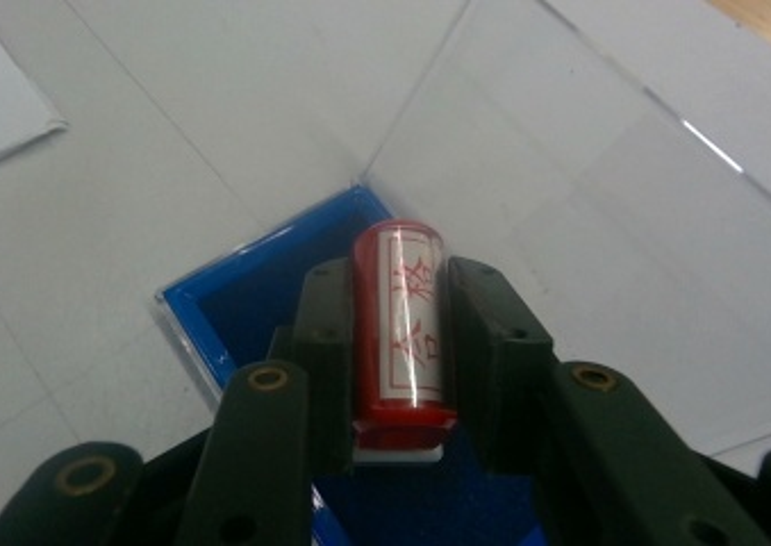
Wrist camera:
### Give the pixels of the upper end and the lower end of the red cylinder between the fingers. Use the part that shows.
(401, 221) and (400, 450)

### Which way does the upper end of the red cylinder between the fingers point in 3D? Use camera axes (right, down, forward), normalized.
x=0.01, y=-0.93, z=0.37

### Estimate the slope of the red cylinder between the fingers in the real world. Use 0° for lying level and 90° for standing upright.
3 degrees

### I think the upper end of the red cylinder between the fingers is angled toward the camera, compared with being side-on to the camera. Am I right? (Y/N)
N

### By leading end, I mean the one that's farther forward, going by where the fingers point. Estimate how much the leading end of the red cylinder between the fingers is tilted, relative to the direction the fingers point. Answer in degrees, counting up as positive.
50

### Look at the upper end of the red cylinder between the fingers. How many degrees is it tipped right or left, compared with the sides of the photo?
0 degrees

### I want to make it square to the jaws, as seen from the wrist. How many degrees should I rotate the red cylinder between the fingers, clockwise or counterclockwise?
Turn it 2 degrees counterclockwise

